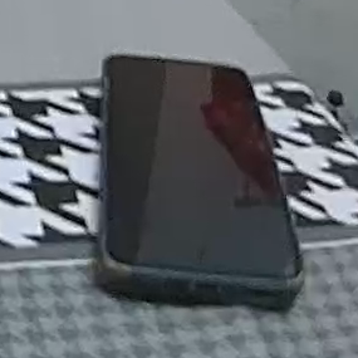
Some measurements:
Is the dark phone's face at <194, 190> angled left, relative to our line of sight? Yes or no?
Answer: No.
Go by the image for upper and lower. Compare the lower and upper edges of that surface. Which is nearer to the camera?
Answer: The lower edge.
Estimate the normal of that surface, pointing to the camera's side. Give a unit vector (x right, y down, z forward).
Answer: (0.16, -0.81, -0.57)
